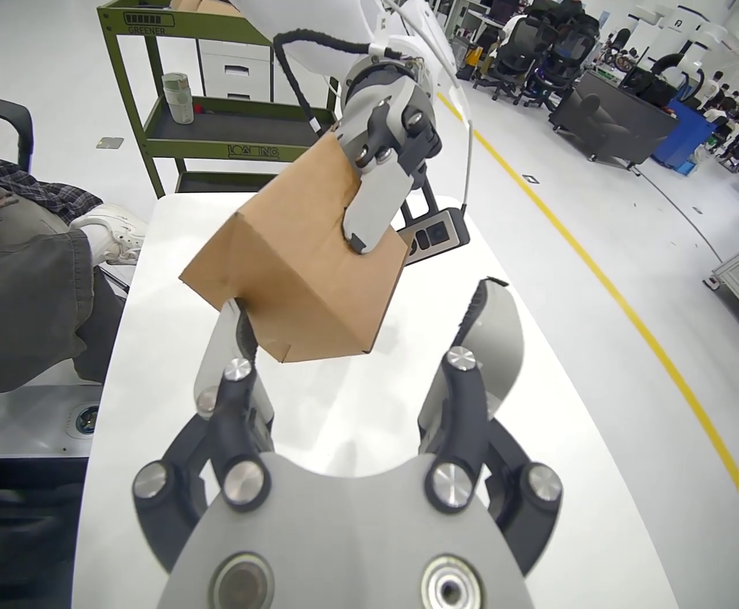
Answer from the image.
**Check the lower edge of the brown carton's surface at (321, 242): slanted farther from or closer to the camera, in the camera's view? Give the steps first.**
Normal (right, down, forward): [0.73, -0.16, -0.67]
Result: closer

